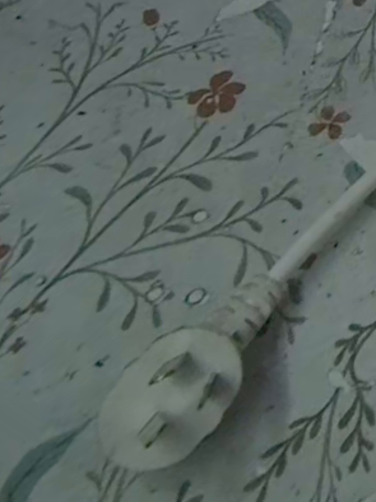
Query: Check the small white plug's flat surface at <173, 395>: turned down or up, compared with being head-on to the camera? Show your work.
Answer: Normal (right, down, forward): [-0.12, -0.48, -0.87]
Result: up
